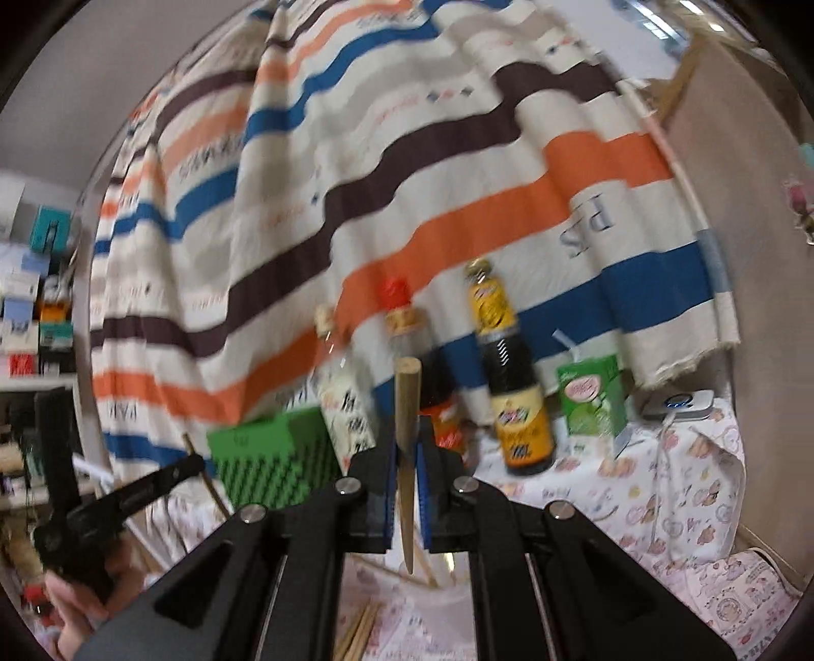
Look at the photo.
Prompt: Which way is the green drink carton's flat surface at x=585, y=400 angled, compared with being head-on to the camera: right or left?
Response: Left

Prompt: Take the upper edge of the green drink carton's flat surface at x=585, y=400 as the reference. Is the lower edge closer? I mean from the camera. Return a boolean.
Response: False

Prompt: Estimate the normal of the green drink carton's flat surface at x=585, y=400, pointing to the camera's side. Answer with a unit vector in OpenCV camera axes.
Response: x=-0.86, y=0.17, z=-0.48

